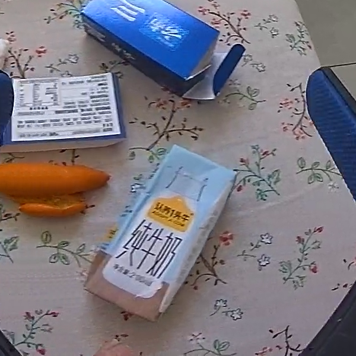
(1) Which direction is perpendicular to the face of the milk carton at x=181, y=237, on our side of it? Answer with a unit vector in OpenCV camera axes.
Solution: (0.06, -0.31, -0.95)
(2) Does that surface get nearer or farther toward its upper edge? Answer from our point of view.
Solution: farther
